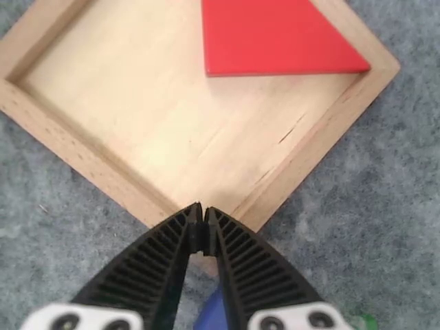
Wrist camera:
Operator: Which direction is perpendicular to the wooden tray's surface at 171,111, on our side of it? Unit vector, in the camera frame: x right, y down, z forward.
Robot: (0.10, 0.11, -0.99)
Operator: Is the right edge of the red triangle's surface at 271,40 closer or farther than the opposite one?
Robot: farther
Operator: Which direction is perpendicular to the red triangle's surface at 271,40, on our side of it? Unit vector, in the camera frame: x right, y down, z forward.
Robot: (0.09, 0.10, -0.99)
